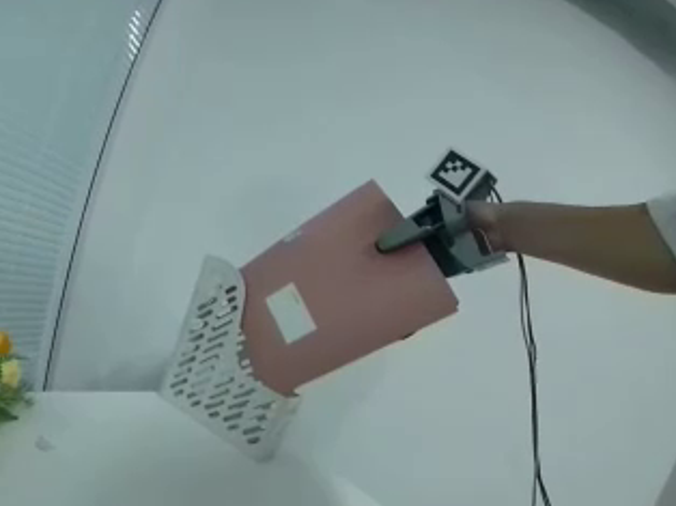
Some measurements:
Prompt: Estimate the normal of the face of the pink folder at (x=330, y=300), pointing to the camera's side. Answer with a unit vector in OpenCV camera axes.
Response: x=-0.16, y=-0.34, z=-0.93

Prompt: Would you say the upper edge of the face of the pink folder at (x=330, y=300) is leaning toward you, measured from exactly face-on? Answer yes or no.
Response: no

